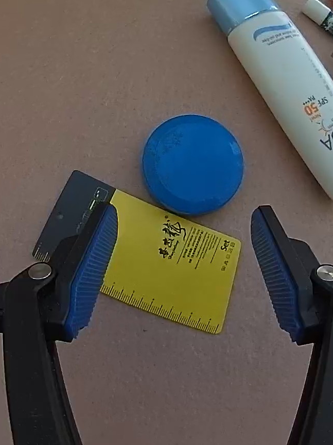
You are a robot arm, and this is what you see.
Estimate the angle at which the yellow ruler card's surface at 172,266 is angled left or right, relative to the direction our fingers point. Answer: 10° right.
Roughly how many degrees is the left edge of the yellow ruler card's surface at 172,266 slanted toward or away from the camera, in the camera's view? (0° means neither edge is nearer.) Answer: 7° toward the camera.
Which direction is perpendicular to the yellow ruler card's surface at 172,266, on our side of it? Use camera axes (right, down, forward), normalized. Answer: [0.10, -0.08, -0.99]
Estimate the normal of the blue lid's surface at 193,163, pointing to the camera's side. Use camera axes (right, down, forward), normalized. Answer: [0.10, -0.06, -0.99]
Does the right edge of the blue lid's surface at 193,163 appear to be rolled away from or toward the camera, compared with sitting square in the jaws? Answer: Away from the camera.
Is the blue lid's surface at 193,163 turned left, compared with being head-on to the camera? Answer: No.
